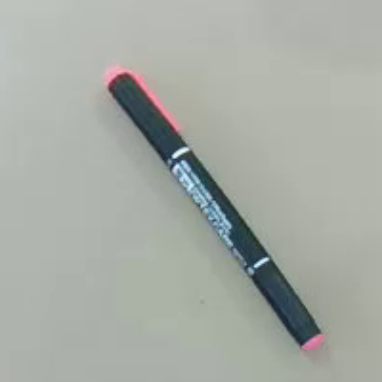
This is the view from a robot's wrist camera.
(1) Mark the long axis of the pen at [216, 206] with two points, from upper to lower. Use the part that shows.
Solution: [110, 69] and [315, 348]
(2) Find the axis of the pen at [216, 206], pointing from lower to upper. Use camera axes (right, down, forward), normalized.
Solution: (-0.55, -0.76, 0.34)
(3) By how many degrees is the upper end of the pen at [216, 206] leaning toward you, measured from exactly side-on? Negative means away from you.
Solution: -19
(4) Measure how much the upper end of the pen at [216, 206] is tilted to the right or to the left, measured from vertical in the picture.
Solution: 36° left
